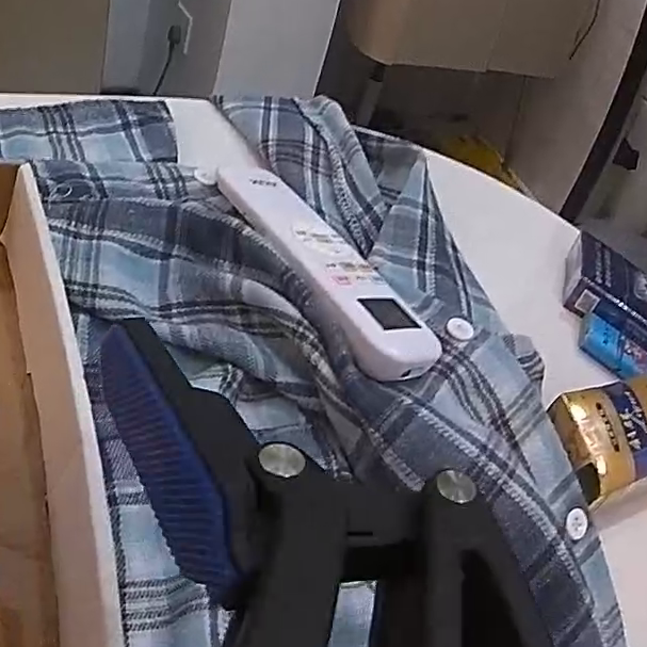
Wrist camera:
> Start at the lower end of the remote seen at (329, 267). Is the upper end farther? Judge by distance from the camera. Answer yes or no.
yes
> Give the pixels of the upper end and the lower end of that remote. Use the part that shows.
(230, 160) and (420, 377)
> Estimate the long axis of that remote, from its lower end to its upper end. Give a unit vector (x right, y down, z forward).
[-0.53, -0.63, 0.57]
